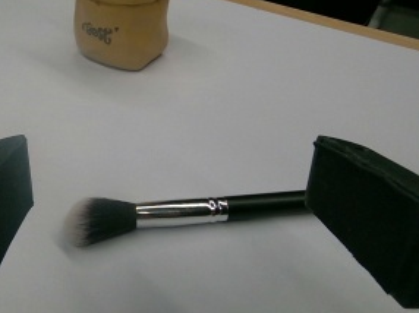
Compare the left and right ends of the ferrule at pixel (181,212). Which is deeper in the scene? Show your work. Ends: right (228,209); left (136,216)
Axis, left to right (right, down, forward): [0.95, -0.07, 0.29]
Result: Right
